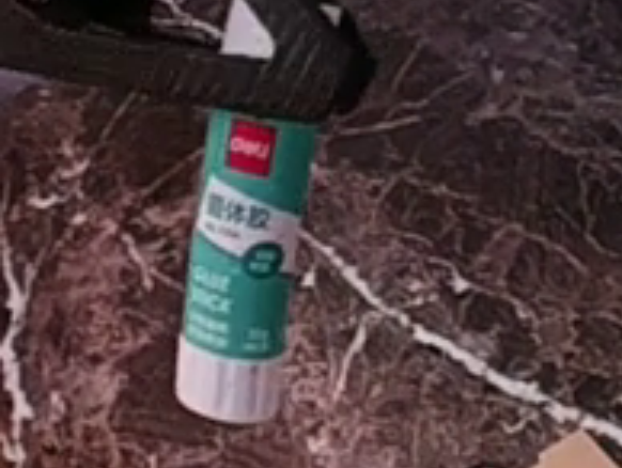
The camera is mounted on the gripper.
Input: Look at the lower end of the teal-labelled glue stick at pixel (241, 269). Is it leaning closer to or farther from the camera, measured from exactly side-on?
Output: farther
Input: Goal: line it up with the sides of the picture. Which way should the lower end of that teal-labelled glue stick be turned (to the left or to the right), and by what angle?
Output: turn it 7° right
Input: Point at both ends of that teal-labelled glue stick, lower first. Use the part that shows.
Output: (226, 422) and (265, 116)
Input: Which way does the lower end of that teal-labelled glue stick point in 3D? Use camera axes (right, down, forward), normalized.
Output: [-0.17, 0.95, 0.25]
